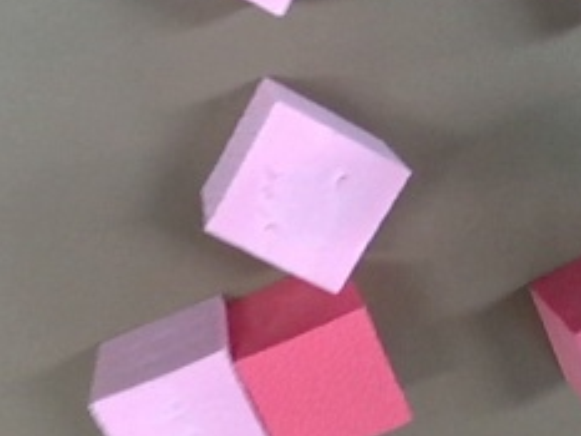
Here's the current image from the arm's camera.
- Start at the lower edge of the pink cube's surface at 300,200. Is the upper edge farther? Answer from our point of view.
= No.
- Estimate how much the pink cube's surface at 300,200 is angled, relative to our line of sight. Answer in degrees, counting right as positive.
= 7
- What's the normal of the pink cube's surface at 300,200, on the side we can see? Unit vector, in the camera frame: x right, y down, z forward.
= (0.11, 0.30, -0.95)
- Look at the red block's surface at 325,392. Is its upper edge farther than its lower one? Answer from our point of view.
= No.
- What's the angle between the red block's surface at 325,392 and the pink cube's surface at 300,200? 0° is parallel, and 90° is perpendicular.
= 0 degrees.
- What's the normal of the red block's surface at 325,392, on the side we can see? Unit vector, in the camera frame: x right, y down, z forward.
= (0.11, 0.30, -0.95)
